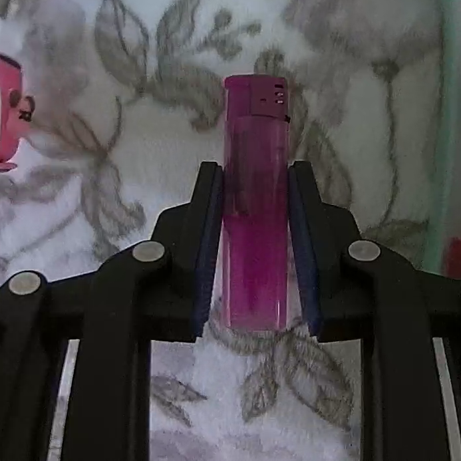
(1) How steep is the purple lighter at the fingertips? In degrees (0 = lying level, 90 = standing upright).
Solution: 10 degrees
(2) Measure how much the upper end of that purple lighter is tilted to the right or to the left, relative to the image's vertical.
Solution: 0 degrees
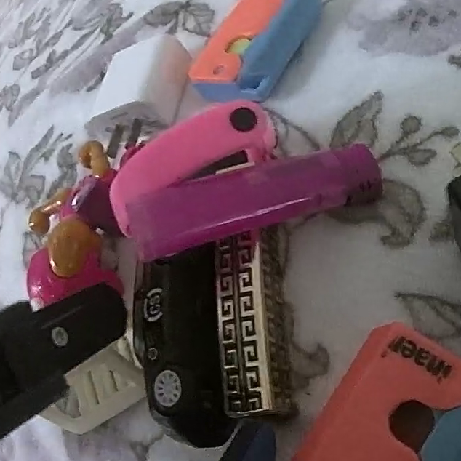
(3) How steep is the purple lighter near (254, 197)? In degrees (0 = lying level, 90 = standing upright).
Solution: 31 degrees
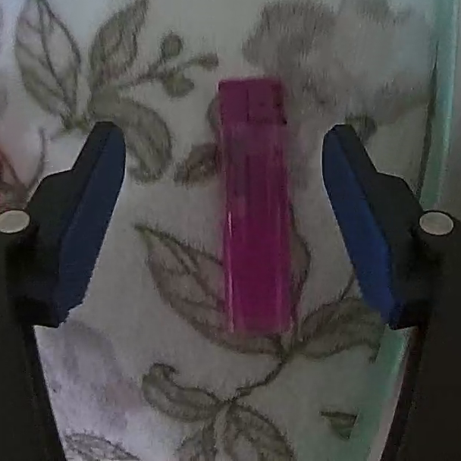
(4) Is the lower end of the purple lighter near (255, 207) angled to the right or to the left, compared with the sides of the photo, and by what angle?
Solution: 2 degrees right
